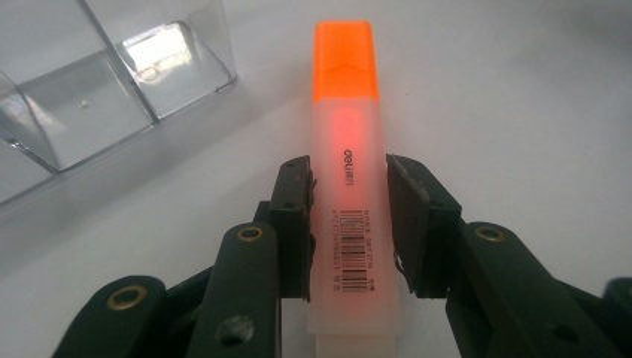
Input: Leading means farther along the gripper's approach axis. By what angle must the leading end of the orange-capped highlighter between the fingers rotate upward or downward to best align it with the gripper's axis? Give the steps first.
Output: Ends: upper 340,20; lower 358,357
Axis, lower to upper (right, down, forward): x=-0.01, y=-0.93, z=0.36
Fingers: x=0.00, y=-0.30, z=0.95
Result: Turn it 51 deg down.
